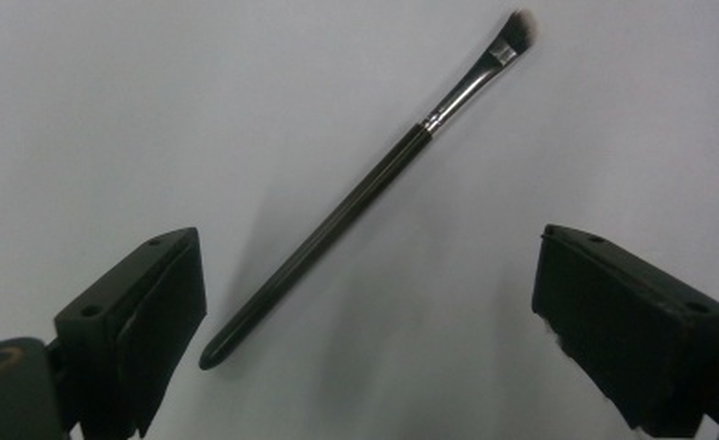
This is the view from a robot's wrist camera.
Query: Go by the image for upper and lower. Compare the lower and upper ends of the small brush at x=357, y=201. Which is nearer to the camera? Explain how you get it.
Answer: Ends: upper x=530, y=21; lower x=199, y=366
Axis, lower to upper (right, down, forward): x=0.69, y=-0.72, z=0.09
Result: lower
